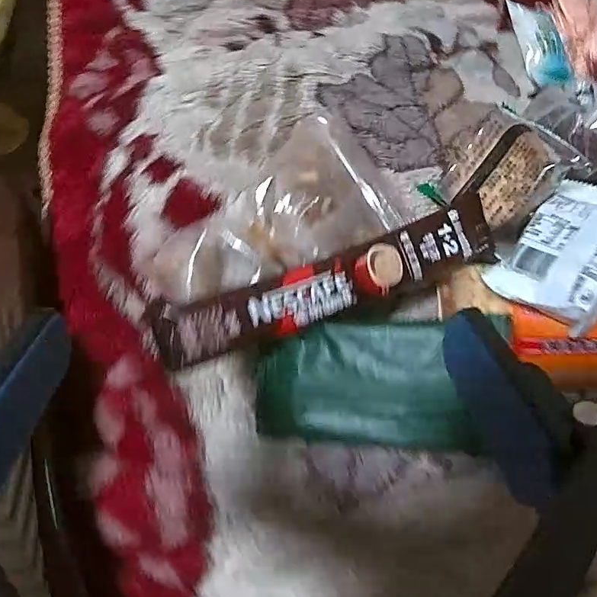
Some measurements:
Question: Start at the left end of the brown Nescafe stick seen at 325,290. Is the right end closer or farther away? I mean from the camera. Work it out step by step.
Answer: Ends: right 489,222; left 155,347
Axis, left to right (right, down, forward): [0.92, -0.33, 0.20]
Result: Farther away.

